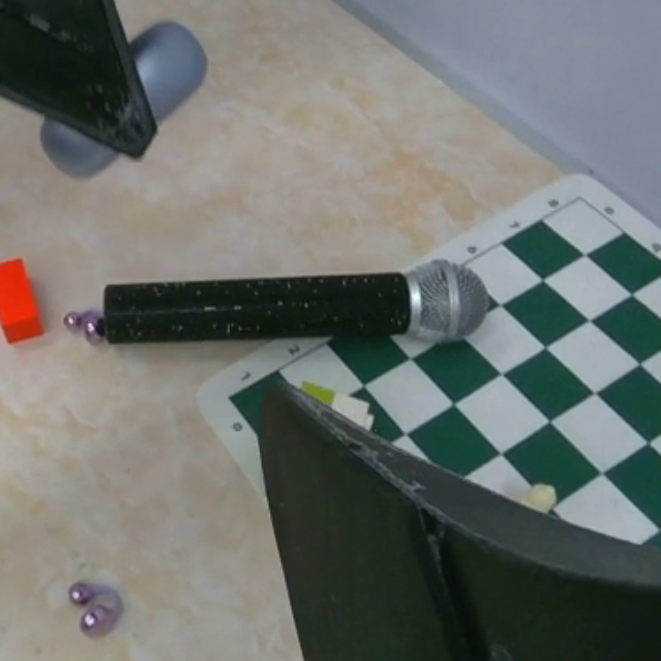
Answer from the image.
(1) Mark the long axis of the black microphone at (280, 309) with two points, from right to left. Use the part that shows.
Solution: (488, 298) and (94, 318)
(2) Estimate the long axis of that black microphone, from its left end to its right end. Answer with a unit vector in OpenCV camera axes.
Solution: x=0.98, y=-0.05, z=0.17
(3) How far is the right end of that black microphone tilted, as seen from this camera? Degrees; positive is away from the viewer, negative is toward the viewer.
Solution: 7
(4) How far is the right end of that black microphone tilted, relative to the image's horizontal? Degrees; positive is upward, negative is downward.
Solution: 3
